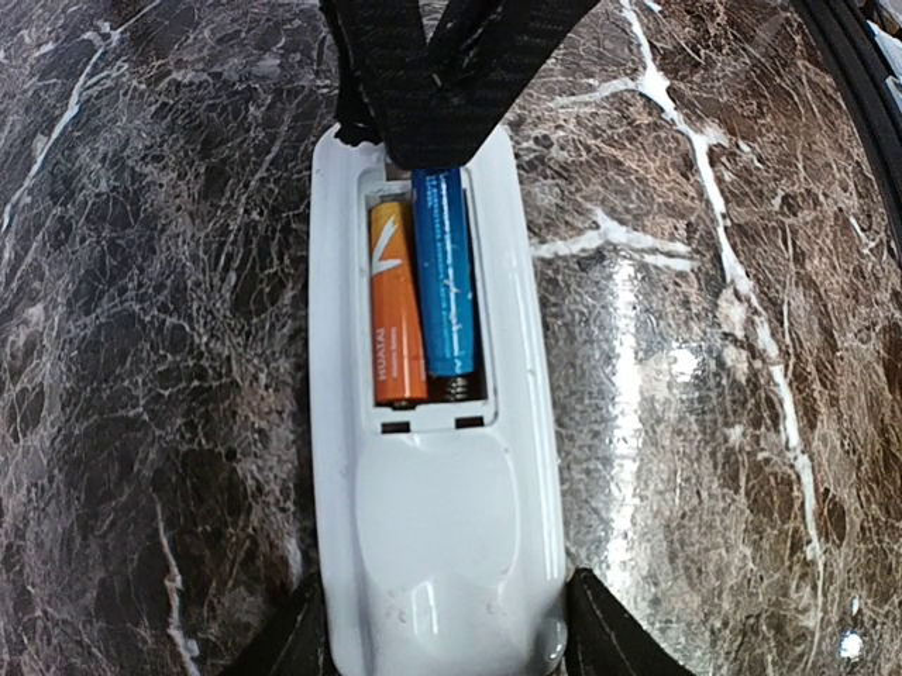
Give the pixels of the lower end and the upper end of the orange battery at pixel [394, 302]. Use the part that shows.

[401, 403] and [388, 201]

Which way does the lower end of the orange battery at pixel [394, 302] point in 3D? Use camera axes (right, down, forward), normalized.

(0.10, 0.96, -0.26)

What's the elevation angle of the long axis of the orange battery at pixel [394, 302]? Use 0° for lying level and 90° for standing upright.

1 degree

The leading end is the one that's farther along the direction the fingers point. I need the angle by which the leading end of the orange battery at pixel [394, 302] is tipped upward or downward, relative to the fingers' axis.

up by 51 degrees

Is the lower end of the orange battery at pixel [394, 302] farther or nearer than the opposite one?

nearer

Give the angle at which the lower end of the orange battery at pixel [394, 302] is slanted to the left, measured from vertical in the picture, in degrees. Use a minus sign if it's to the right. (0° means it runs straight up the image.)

-4

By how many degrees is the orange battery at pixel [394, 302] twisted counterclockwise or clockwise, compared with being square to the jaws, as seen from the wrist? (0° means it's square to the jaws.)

CCW by 5 degrees

